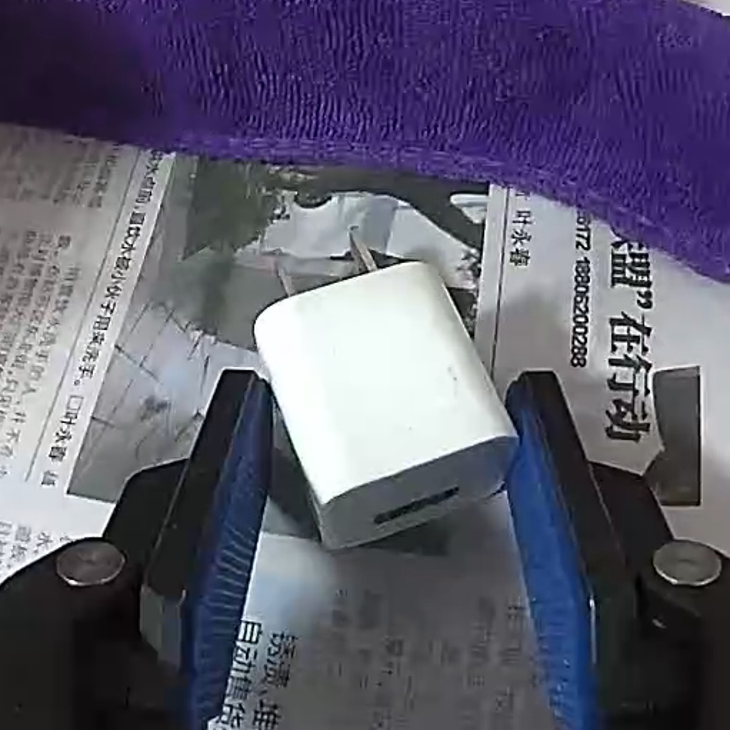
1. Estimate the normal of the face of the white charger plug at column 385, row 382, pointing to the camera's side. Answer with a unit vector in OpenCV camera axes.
x=-0.07, y=-0.46, z=-0.89
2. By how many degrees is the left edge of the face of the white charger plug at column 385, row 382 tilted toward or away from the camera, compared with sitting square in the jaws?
away by 3 deg
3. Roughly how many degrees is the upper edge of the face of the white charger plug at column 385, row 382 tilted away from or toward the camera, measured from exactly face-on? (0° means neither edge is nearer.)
away by 26 deg
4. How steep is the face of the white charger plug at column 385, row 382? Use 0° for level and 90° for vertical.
4 deg
